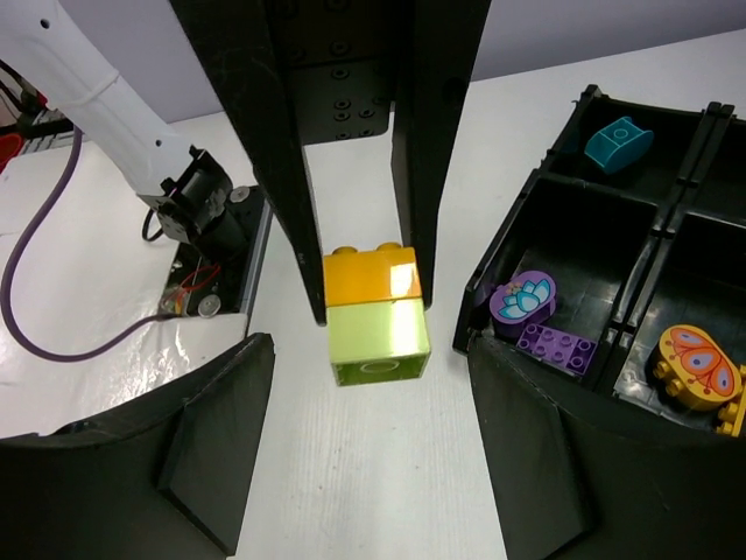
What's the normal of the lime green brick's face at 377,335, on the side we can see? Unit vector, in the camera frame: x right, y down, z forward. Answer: (0.02, -0.41, -0.91)
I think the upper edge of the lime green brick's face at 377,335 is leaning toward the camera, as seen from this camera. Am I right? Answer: No.
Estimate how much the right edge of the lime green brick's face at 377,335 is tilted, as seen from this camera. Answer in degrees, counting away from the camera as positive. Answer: 2
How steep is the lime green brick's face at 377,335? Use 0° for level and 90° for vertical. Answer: 18°.
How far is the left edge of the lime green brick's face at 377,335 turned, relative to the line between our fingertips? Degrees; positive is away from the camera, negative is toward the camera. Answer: -2
